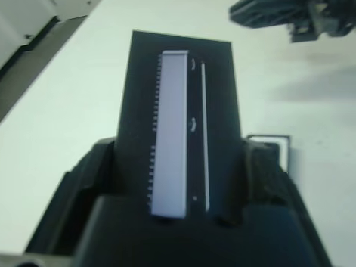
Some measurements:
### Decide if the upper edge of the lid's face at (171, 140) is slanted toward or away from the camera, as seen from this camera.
away

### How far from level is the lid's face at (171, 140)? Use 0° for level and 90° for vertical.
19 degrees

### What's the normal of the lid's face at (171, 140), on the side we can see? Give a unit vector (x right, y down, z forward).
(0.03, -0.51, -0.86)

